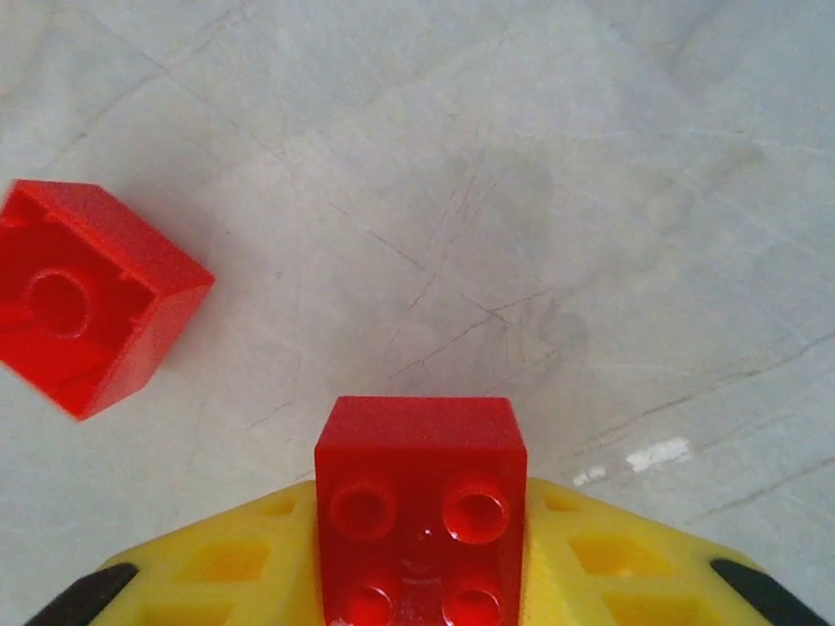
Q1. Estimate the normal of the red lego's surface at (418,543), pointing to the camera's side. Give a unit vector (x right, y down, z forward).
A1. (-0.02, 0.11, -0.99)

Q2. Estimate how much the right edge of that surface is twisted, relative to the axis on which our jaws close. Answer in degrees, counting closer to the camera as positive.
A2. 1

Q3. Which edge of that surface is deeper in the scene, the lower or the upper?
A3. lower

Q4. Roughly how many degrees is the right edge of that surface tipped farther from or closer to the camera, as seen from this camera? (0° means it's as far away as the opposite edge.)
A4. 2° closer

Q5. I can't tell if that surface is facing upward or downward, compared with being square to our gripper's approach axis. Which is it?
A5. up

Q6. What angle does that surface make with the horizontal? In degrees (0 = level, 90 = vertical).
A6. 7°

